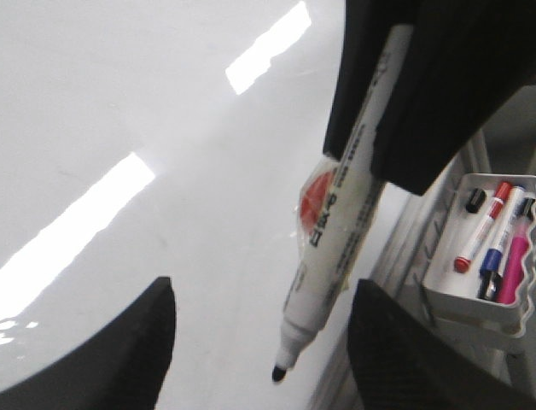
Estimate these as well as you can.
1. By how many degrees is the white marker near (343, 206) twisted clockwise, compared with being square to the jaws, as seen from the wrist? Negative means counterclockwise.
15
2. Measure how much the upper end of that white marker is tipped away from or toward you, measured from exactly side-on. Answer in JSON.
{"direction": "toward", "degrees": 7}
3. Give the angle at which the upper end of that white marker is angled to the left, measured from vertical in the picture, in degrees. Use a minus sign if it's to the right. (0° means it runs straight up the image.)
-18
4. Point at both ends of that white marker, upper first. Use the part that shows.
(404, 23) and (285, 385)
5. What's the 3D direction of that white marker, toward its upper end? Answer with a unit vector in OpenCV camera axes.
(0.29, -0.94, -0.16)
